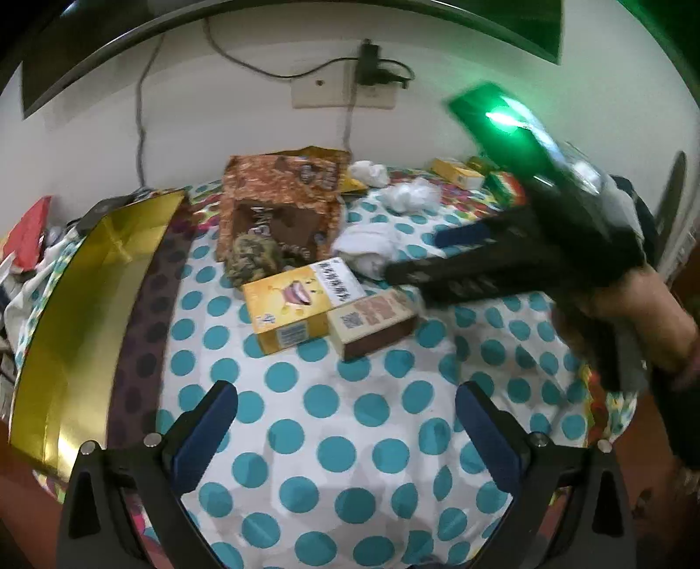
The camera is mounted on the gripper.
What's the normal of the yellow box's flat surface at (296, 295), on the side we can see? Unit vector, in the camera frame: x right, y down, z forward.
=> x=0.06, y=-0.68, z=-0.73
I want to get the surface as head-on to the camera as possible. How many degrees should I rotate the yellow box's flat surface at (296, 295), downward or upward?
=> turn it down by 41°
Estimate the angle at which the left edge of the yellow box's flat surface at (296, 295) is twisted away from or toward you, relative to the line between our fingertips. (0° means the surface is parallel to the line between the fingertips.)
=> toward by 2°
